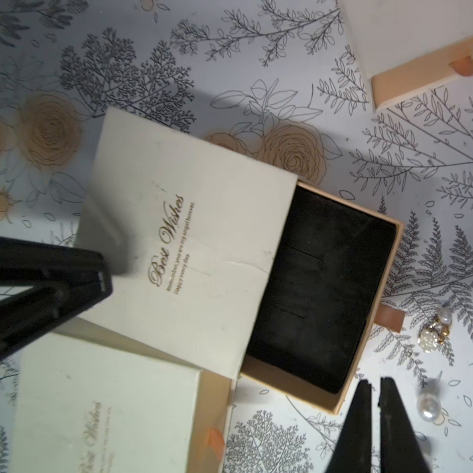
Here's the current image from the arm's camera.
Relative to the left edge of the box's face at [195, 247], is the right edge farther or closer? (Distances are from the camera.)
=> Closer
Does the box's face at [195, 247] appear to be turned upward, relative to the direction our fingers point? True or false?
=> True
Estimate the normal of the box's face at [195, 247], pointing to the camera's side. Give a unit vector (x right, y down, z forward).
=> [-0.49, 0.04, -0.87]
